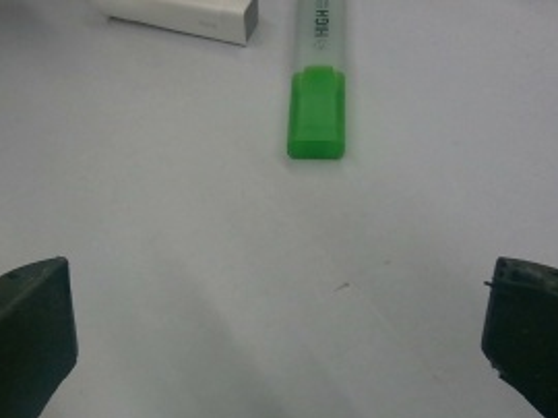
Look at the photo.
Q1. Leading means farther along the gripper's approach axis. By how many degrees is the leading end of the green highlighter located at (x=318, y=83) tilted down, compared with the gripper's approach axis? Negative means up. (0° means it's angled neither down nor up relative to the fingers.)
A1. -45

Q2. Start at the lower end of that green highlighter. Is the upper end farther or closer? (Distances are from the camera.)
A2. Farther.

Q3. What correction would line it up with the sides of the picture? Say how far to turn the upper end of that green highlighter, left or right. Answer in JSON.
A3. {"turn": "left", "degrees": 2}

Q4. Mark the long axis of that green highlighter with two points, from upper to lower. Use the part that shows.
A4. (x=321, y=0) and (x=316, y=158)

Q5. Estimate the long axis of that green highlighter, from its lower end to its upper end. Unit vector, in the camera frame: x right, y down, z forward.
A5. x=0.06, y=-0.85, z=0.53

